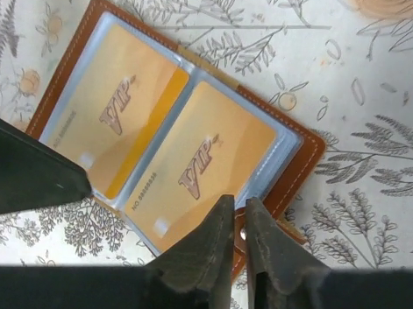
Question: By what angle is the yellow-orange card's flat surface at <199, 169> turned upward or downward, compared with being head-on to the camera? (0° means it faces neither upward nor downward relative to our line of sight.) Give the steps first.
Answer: Normal (right, down, forward): [-0.48, -0.06, -0.88]
Result: upward by 2 degrees

